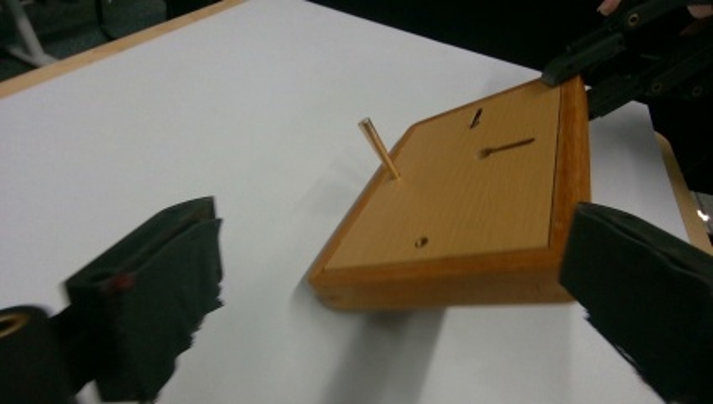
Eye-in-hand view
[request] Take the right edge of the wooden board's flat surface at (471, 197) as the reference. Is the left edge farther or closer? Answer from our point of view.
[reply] Farther.
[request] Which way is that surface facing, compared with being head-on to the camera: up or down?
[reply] Up.
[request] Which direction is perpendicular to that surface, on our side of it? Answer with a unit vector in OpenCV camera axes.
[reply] (-0.46, -0.78, -0.42)
